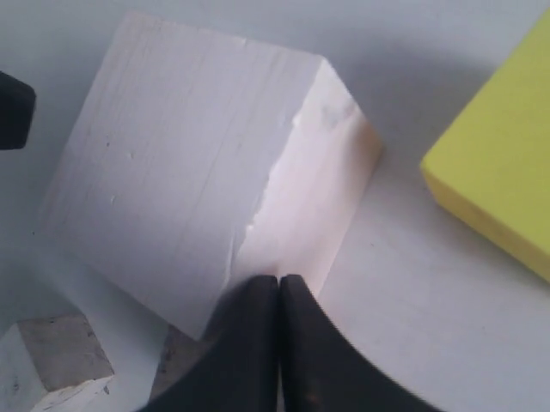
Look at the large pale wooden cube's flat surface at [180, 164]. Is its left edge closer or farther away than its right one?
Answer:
Farther away
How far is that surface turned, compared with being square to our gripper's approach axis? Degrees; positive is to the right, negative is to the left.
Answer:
-28
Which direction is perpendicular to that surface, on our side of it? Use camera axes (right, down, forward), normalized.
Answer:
(-0.39, -0.14, -0.91)
